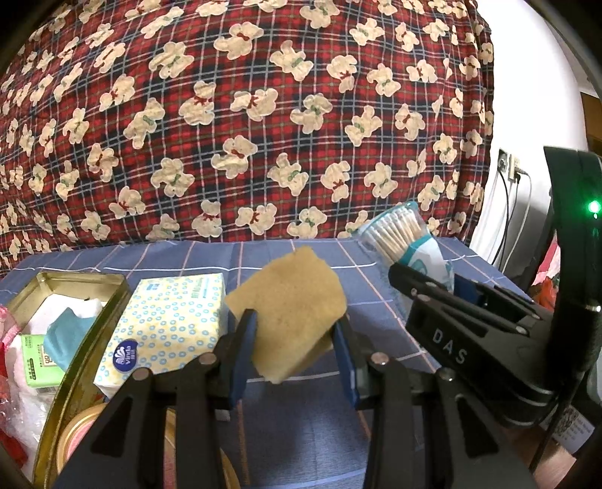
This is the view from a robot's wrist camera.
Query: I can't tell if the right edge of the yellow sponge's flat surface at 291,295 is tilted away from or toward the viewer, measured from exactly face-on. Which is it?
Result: Toward.
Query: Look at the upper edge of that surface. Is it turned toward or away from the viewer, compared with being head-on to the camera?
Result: Away.
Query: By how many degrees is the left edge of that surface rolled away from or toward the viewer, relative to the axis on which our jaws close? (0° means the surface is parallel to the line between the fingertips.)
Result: 14° away.
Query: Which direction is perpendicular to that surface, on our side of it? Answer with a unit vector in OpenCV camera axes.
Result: x=-0.20, y=-0.68, z=-0.70
